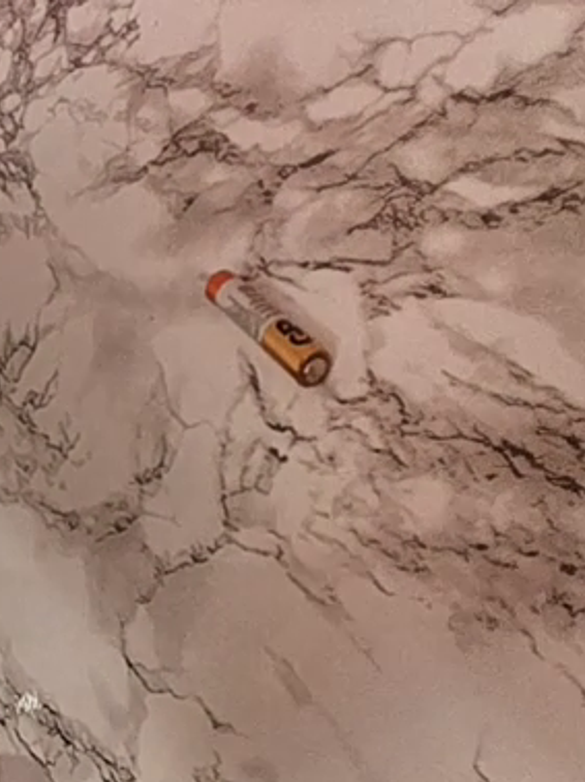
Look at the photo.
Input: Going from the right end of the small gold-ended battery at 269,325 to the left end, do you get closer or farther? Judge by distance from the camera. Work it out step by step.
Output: Ends: left 212,274; right 325,377
Axis, right to left (right, down, forward): x=-0.57, y=-0.57, z=0.60
Result: farther
